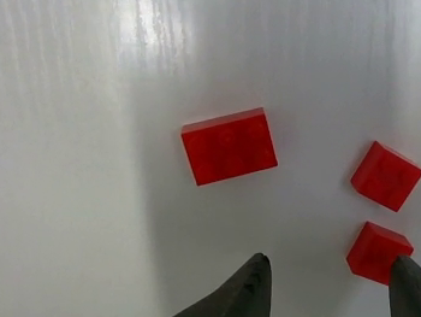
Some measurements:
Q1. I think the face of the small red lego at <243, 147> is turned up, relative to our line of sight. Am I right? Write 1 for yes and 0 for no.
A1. 0

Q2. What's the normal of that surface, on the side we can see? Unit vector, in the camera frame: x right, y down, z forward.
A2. x=-0.05, y=0.25, z=-0.97

